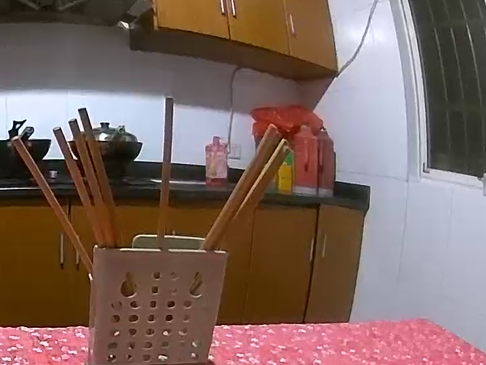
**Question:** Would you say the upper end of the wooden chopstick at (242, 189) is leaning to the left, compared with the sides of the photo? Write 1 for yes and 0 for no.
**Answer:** 0

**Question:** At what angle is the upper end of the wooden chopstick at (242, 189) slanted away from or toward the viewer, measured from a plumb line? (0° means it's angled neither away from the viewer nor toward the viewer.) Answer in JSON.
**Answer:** {"direction": "toward", "degrees": 1}

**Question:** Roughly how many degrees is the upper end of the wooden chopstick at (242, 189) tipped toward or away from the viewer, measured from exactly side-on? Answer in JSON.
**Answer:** {"direction": "toward", "degrees": 2}

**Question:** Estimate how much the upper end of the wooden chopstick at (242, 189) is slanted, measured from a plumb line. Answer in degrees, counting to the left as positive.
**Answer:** -28

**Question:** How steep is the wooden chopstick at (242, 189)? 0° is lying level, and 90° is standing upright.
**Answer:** 62°

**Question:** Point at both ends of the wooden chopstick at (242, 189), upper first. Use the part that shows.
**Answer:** (277, 127) and (204, 249)

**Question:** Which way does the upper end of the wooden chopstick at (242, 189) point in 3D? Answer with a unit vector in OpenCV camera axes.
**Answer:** [0.54, -0.84, -0.03]

